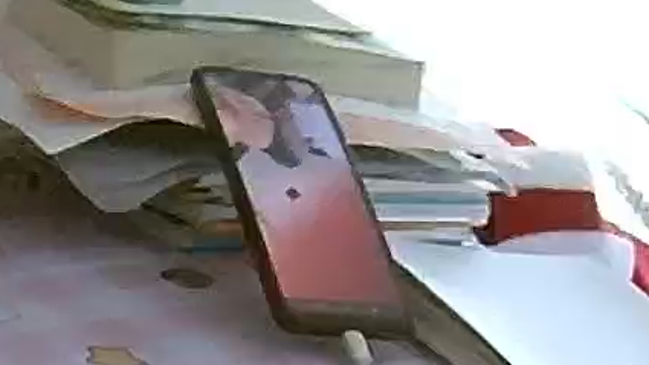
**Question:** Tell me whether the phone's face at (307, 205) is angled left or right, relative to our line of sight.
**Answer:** Right

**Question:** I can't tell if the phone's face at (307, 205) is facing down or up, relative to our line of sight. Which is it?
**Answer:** Up

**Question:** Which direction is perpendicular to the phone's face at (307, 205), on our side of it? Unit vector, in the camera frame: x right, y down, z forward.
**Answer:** [0.43, -0.60, -0.67]

